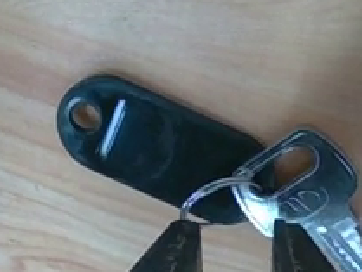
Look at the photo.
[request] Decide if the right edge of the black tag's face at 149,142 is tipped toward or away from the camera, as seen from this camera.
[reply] Toward.
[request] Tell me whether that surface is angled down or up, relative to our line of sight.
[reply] Down.
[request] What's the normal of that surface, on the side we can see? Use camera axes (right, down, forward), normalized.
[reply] x=-0.24, y=0.37, z=-0.90
